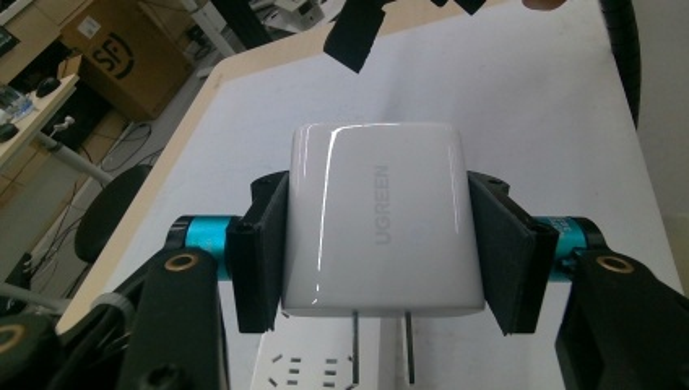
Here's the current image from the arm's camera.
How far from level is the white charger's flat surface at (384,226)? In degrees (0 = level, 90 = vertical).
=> 28°.
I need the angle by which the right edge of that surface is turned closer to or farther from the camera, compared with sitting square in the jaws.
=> 0°.
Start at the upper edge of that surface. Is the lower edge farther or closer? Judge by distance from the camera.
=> Closer.
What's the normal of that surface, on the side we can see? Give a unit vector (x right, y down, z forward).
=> (-0.01, -0.41, -0.91)
